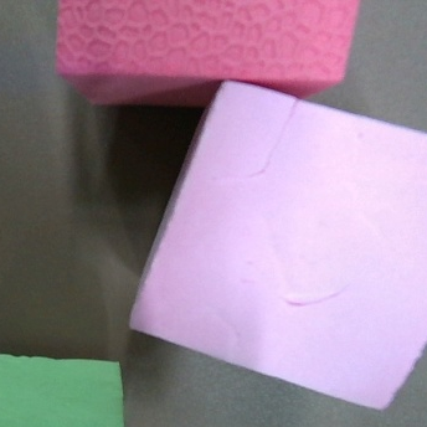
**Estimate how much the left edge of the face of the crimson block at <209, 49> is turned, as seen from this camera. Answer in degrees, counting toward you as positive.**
5

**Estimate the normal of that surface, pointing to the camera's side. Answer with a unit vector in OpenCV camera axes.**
x=0.11, y=0.11, z=-0.99

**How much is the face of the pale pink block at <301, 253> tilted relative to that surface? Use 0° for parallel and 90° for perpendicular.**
1°.

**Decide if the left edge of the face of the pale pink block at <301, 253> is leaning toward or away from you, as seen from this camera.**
Toward me.

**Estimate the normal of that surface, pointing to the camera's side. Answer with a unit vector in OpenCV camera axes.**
x=0.10, y=0.09, z=-0.99

